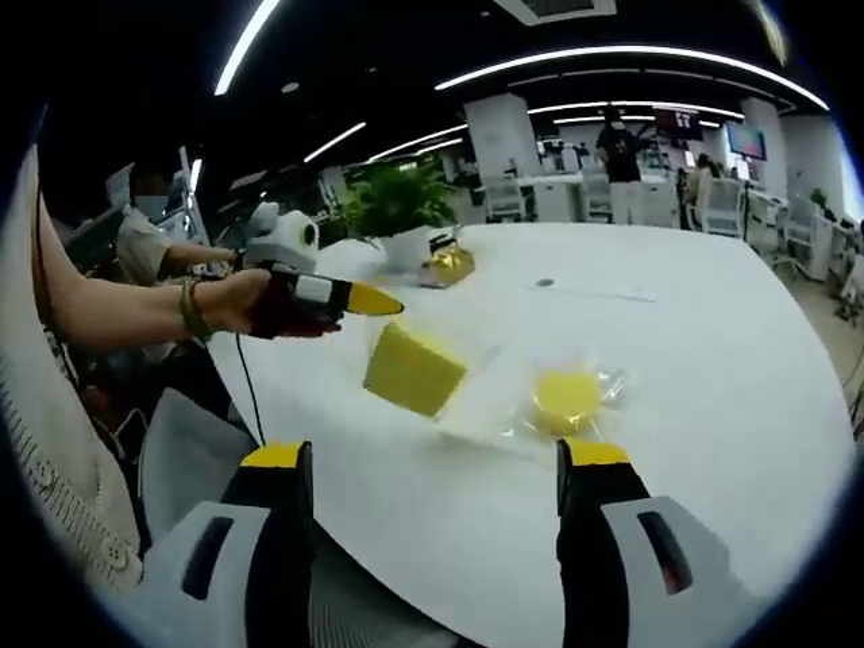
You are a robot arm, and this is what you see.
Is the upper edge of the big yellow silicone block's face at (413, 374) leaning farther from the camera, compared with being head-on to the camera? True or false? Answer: false
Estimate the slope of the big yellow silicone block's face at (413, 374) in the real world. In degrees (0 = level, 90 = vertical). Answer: 77 degrees
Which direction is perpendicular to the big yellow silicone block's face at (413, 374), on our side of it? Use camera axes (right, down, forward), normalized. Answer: [-0.07, 0.29, -0.95]
